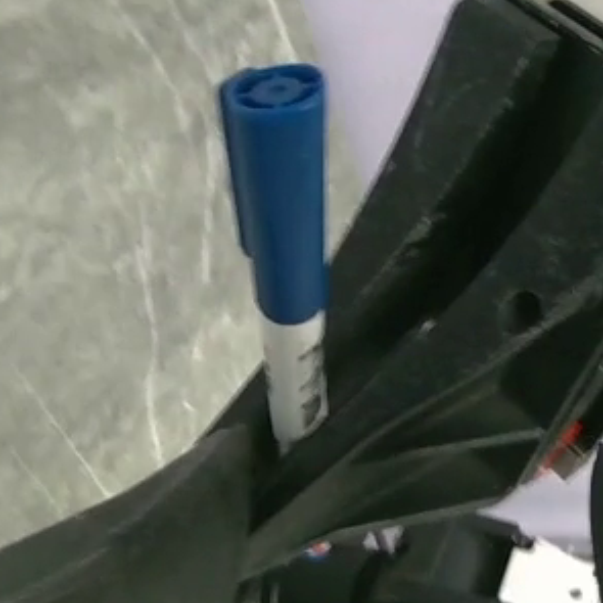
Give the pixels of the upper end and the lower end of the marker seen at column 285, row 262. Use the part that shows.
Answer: column 266, row 65 and column 304, row 448
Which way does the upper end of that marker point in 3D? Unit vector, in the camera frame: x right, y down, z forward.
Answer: [-0.05, -0.63, -0.77]
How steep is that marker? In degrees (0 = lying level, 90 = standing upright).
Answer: 27°
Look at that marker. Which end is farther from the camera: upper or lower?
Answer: the lower end
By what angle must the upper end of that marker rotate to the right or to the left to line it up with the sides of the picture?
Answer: turn it 6° to the right
